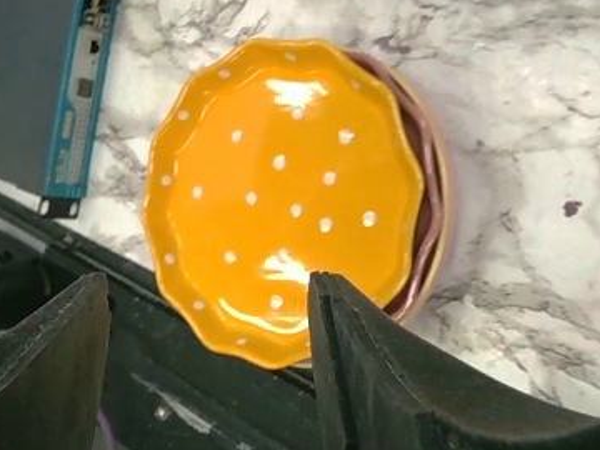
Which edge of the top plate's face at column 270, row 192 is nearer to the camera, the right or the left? Right
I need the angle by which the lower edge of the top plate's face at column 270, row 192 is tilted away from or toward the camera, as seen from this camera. Toward by 3 degrees
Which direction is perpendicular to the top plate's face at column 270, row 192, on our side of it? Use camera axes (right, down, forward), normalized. (-0.51, 0.00, -0.86)
